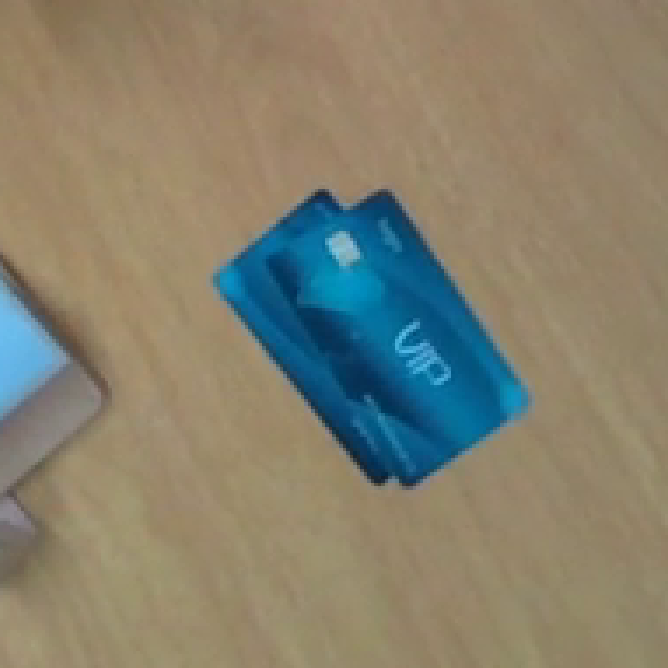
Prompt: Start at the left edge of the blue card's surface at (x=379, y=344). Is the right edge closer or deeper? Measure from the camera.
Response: Deeper

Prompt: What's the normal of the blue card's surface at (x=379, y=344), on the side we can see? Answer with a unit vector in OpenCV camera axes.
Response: x=0.20, y=-0.20, z=-0.96

